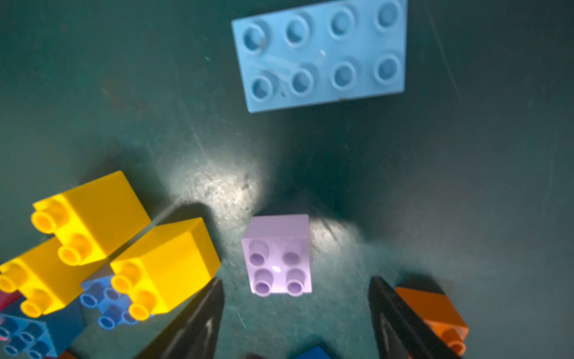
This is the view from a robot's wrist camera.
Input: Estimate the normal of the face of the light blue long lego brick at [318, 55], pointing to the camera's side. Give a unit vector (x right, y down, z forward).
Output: x=-0.10, y=0.28, z=-0.96
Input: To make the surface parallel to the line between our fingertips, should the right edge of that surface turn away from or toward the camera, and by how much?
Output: Turn it 5° away from the camera
